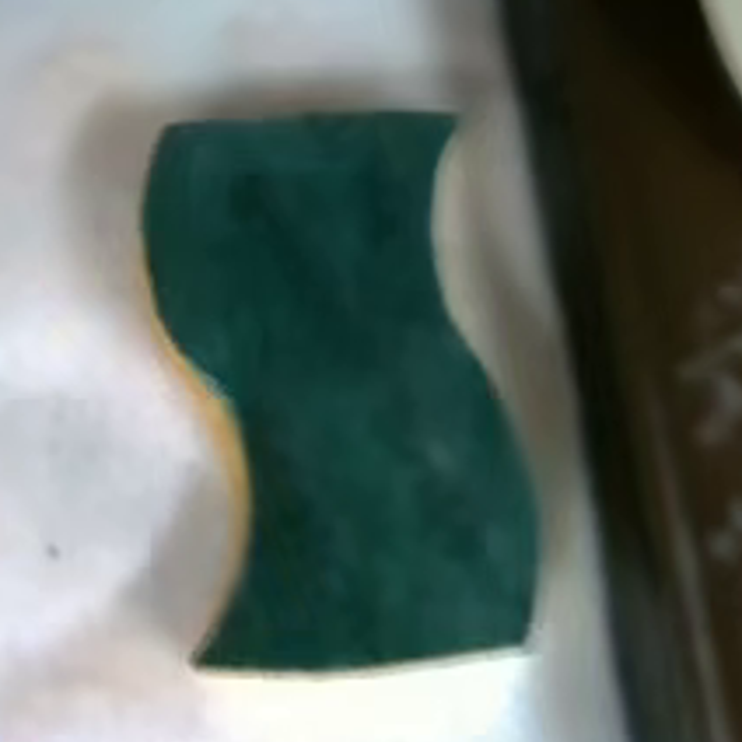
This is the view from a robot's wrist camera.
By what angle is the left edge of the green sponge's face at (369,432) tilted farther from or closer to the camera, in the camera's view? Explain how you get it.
Normal (right, down, forward): x=0.13, y=-0.14, z=-0.98
Result: 7° closer to the camera
